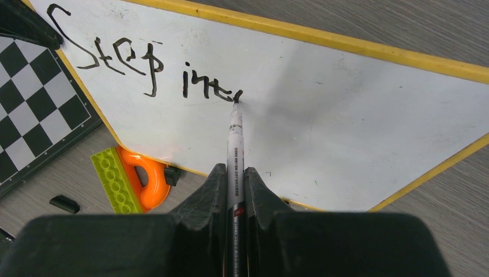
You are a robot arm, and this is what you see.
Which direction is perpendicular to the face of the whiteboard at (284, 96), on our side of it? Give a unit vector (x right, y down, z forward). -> [-0.30, 0.79, -0.54]
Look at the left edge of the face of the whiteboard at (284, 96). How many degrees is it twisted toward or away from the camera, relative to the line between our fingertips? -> away from the camera by 18°
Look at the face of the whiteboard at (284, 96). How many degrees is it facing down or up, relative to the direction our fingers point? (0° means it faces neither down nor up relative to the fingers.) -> down by 7°
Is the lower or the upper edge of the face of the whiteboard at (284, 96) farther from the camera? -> the lower edge
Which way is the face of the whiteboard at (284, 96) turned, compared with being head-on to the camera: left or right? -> left
